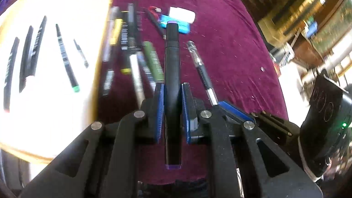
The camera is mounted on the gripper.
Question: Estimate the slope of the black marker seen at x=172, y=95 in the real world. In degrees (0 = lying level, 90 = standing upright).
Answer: 12 deg

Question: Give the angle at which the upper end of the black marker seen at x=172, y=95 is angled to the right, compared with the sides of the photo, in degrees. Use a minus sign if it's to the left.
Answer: -1

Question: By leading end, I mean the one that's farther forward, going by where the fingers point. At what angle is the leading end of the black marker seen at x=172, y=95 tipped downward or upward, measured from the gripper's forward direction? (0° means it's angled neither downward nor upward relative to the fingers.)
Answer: up by 48 deg

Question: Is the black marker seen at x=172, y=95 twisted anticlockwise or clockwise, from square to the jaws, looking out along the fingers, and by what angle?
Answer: anticlockwise by 1 deg

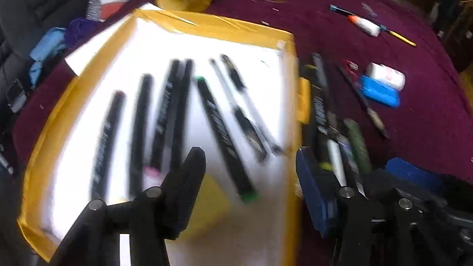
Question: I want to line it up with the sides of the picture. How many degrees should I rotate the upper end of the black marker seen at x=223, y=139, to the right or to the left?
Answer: turn it right by 22 deg

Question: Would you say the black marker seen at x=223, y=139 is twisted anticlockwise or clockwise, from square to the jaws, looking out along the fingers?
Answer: anticlockwise

